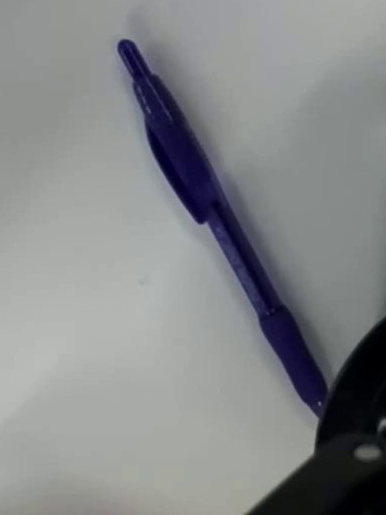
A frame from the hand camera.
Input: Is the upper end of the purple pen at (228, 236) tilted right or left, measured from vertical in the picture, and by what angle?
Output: left by 30°
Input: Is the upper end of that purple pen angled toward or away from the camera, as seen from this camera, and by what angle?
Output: toward the camera by 1°
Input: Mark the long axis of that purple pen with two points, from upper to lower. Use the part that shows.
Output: (116, 42) and (327, 410)
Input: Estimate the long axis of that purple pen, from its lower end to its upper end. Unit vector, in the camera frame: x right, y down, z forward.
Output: (-0.48, -0.87, -0.02)
